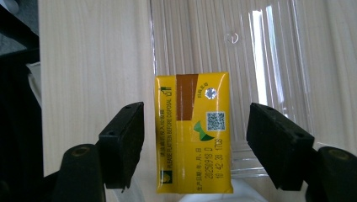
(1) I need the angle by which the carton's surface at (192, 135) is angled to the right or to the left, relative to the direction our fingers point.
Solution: left by 6°
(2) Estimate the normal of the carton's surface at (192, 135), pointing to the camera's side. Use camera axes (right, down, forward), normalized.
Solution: x=-0.09, y=-0.07, z=-0.99
